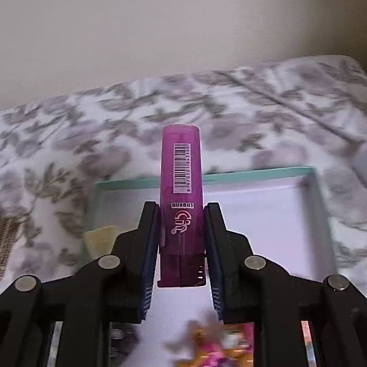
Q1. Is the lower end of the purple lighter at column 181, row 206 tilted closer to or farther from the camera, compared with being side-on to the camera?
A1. closer to the camera

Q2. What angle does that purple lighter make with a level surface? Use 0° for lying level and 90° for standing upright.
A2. 8 degrees

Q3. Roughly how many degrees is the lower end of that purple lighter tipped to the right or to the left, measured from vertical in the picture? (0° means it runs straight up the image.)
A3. 1 degree to the right

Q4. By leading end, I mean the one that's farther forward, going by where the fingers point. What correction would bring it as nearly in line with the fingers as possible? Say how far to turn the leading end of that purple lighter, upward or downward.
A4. turn it 43 degrees downward

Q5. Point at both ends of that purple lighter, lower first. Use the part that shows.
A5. column 182, row 287 and column 180, row 124

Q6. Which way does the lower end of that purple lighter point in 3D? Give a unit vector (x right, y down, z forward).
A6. (0.01, 0.93, -0.38)

